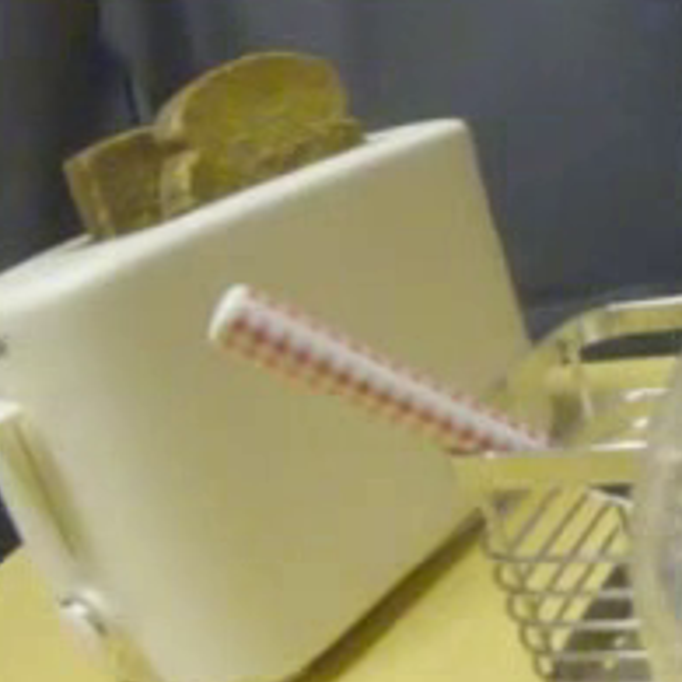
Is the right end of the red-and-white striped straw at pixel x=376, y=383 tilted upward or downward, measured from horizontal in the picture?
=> downward
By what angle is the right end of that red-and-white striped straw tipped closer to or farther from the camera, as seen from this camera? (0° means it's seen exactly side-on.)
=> 14 degrees farther from the camera
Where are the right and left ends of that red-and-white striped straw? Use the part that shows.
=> x=540, y=458 and x=217, y=305
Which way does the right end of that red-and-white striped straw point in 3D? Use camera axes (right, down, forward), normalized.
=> (0.87, 0.46, 0.19)
